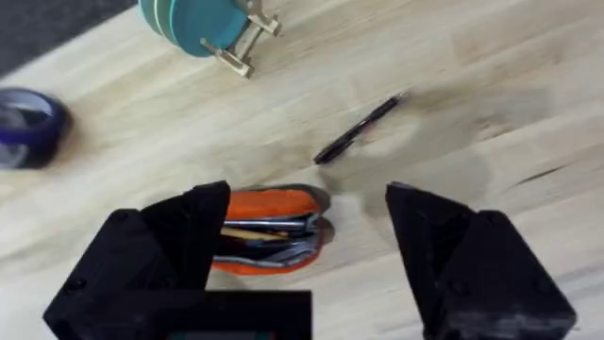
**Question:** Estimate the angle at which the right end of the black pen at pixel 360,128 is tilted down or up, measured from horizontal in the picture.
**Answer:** 40 degrees up

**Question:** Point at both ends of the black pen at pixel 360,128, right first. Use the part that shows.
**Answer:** 406,90 and 316,164

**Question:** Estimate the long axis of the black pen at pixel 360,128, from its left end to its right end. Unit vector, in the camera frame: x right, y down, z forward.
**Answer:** (0.75, -0.62, -0.23)

